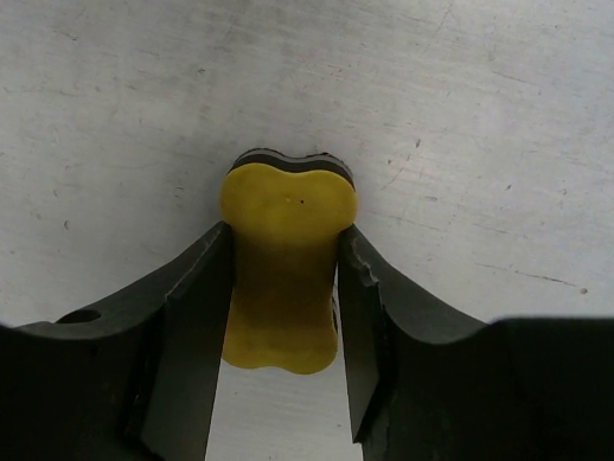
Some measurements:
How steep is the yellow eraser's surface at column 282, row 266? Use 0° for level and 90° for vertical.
1°.
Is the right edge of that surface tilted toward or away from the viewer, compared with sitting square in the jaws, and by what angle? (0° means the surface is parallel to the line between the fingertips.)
Away from the viewer by 1°.
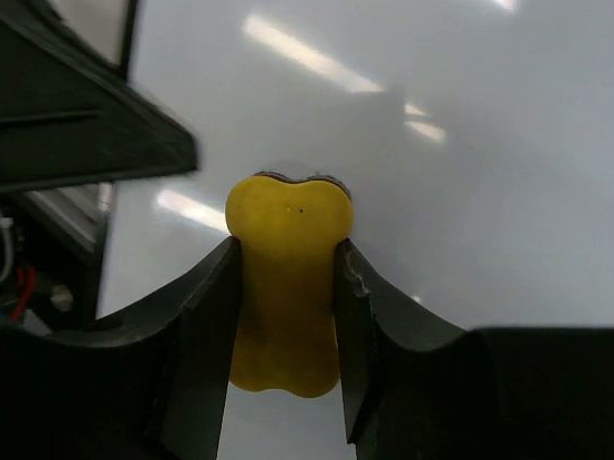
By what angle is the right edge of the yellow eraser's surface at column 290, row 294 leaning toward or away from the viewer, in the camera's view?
Toward the viewer by 2°.
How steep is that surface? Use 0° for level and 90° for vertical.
25°.
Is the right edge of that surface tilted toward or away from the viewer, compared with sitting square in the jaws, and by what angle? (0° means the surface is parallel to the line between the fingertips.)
0°.
